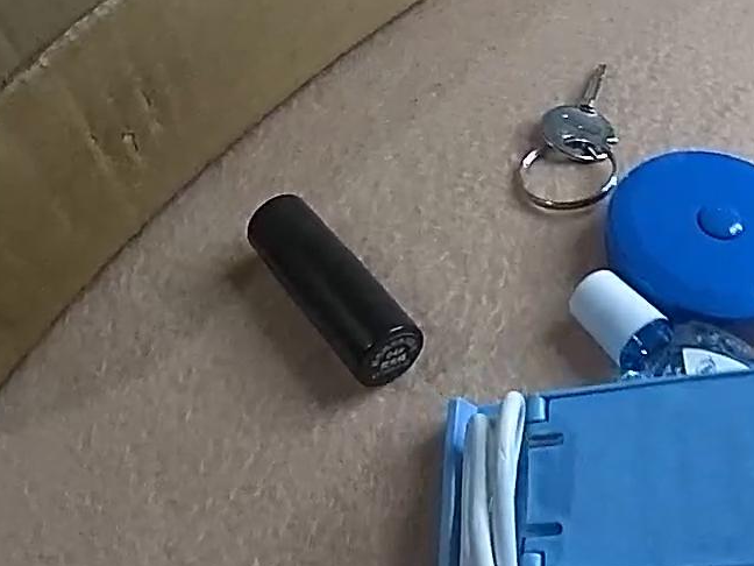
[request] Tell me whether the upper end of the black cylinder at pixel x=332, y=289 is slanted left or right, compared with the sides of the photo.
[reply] left
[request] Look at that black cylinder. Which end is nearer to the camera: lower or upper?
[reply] lower
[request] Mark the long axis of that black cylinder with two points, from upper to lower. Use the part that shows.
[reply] x=263, y=203 and x=401, y=375
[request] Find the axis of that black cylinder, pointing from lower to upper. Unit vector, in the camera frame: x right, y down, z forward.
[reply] x=-0.54, y=-0.63, z=0.56
